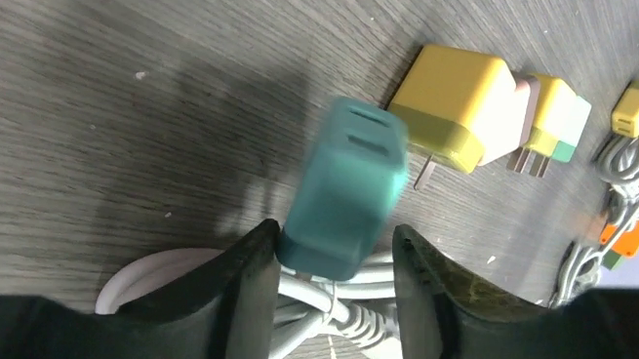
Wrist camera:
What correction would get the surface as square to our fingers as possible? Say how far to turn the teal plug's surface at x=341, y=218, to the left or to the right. 0°
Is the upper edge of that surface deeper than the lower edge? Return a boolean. false
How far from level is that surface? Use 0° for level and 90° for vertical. 41°
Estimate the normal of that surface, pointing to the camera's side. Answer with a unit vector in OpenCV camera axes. x=-0.05, y=0.48, z=-0.88
